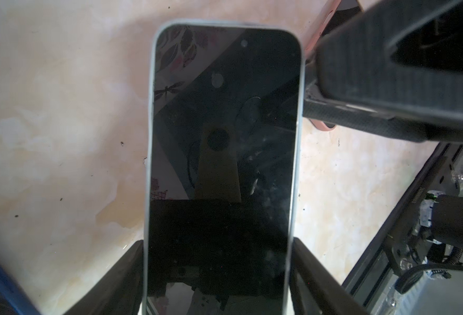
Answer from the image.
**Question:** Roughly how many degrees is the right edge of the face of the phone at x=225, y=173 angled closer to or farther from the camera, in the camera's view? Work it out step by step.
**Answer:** Normal (right, down, forward): x=0.11, y=0.07, z=-0.99
Result: 4° farther

